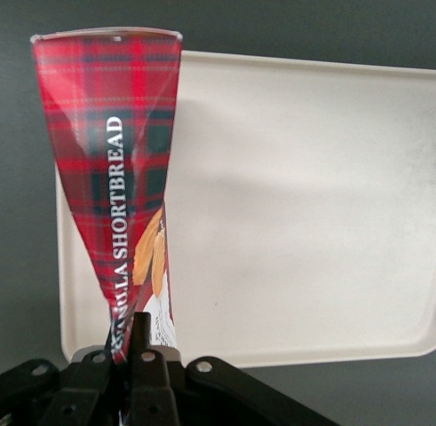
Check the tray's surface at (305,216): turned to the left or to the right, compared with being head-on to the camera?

to the right

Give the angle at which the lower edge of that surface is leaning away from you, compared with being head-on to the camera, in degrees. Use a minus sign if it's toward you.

17

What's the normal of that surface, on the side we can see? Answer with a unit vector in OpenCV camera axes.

x=0.30, y=0.24, z=-0.92

